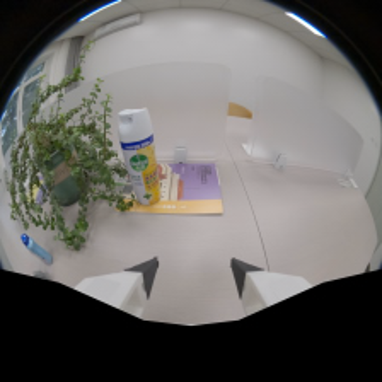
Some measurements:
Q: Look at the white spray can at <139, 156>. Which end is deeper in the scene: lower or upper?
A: The lower end
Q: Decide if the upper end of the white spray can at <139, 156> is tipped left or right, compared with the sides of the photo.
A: Left
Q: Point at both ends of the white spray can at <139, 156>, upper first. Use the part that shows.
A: <132, 108> and <150, 204>
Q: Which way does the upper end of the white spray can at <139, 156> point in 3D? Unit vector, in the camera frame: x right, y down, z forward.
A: (0.01, -0.75, -0.66)
